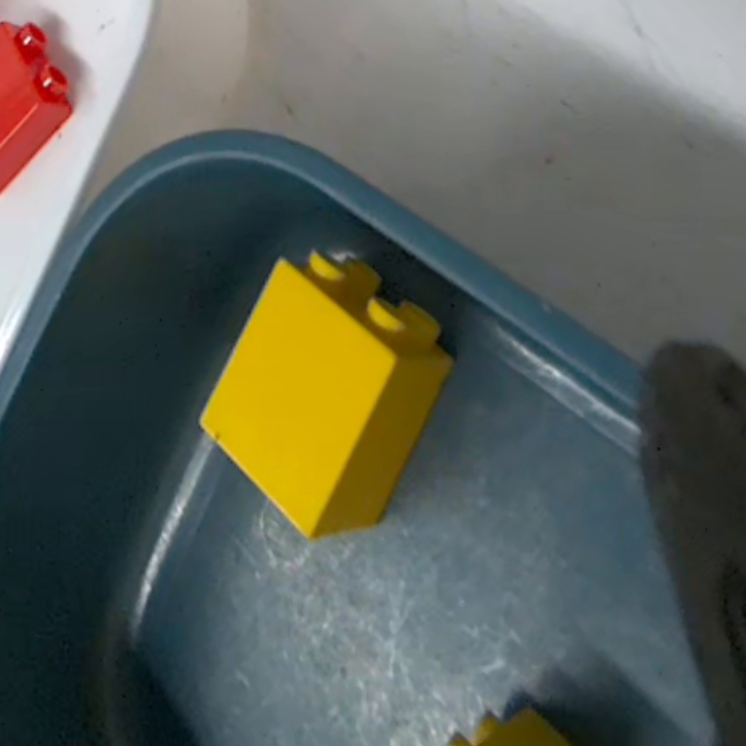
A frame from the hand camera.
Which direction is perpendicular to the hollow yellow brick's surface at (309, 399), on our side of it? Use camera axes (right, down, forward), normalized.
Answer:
[-0.39, 0.03, -0.92]
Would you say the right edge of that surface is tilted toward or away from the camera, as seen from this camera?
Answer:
Toward.
